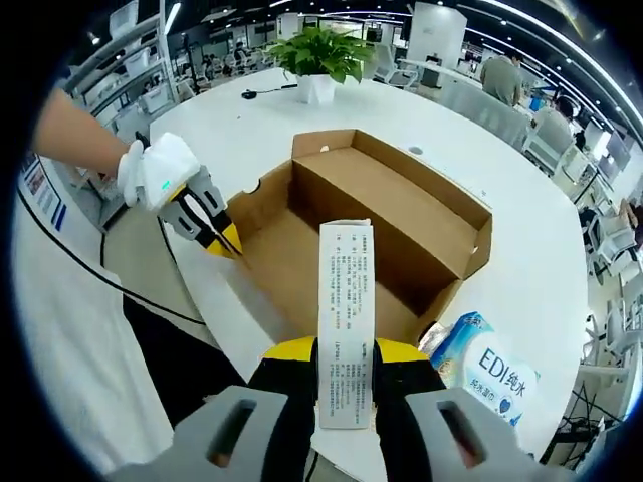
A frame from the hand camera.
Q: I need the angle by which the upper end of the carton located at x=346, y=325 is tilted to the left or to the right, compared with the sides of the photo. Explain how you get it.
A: Ends: upper x=345, y=219; lower x=346, y=430
Result: 0 deg
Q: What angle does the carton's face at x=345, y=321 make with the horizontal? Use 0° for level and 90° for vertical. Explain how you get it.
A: Normal (right, down, forward): x=-0.08, y=-0.25, z=-0.96
Up: x=-0.04, y=-0.56, z=-0.83
Result: 19 deg
